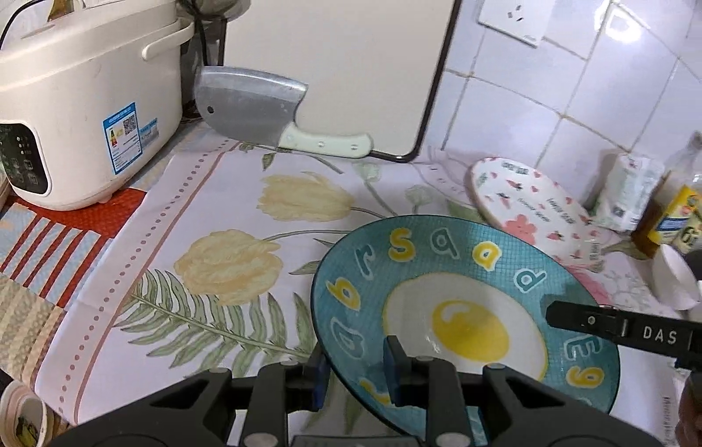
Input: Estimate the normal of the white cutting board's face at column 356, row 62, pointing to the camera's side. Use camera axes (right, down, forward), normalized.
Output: x=-0.16, y=0.60, z=-0.78
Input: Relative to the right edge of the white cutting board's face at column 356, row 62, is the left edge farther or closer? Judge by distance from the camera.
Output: farther
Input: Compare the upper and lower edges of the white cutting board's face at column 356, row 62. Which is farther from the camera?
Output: lower
